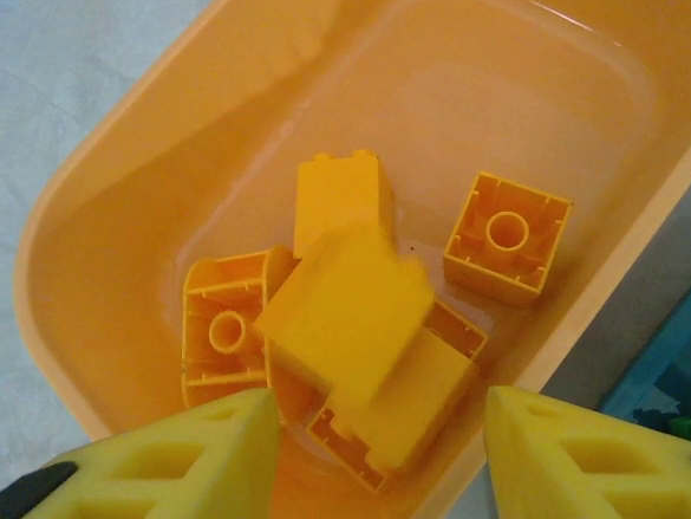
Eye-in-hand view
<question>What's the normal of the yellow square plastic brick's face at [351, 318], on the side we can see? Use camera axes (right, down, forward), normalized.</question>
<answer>[-0.09, -0.19, -0.98]</answer>
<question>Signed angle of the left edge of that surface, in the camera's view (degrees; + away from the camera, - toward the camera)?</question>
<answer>5</answer>
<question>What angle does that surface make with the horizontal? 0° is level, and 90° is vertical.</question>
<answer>10°.</answer>
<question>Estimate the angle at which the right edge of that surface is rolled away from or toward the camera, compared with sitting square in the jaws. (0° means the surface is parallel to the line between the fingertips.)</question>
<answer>Toward by 1°.</answer>
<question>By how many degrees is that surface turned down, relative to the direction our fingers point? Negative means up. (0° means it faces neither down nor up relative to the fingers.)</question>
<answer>-40</answer>
